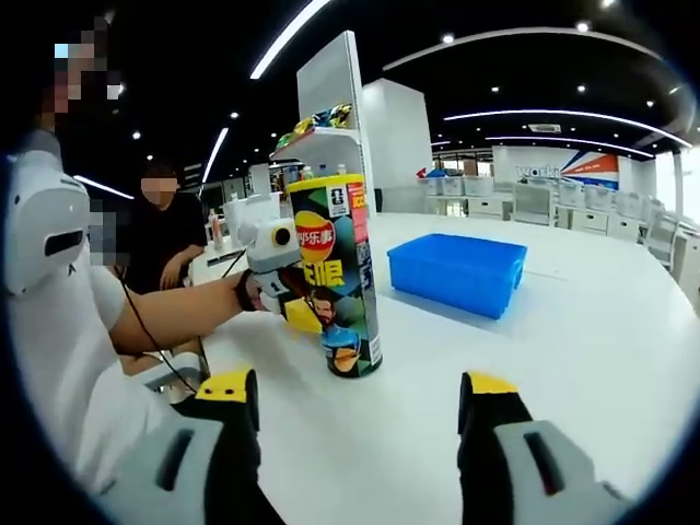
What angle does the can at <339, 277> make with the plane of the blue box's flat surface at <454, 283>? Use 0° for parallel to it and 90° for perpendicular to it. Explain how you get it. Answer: Ends: upper <326, 176>; lower <355, 377>
Axis, lower to upper (right, down, forward): (-0.11, -0.94, -0.32)
Other normal: (-0.75, 0.37, -0.55)
Result: 5 degrees
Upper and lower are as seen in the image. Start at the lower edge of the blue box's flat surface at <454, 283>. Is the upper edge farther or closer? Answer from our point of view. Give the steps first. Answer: Normal (right, down, forward): (-0.75, 0.37, -0.55)
Result: Closer
